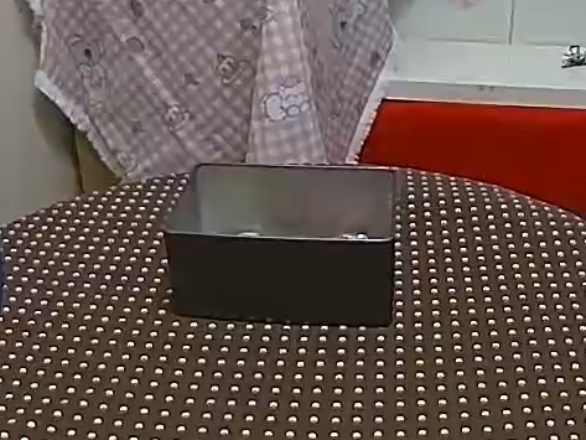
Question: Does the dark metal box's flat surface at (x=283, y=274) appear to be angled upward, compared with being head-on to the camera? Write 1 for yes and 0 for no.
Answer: 0

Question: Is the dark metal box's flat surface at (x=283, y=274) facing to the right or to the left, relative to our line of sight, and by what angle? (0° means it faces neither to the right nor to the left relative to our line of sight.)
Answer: Left by 9°.

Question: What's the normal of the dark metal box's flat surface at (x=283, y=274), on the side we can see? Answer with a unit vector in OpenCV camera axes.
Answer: (-0.12, 0.52, -0.84)

